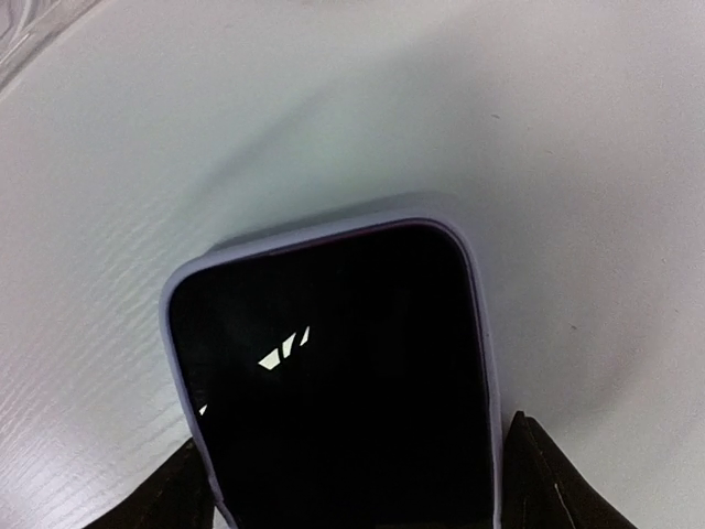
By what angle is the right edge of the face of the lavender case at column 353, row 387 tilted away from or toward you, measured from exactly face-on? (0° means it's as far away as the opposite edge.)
Away by 2°

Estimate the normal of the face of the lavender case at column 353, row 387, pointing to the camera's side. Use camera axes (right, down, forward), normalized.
x=0.04, y=0.03, z=-1.00

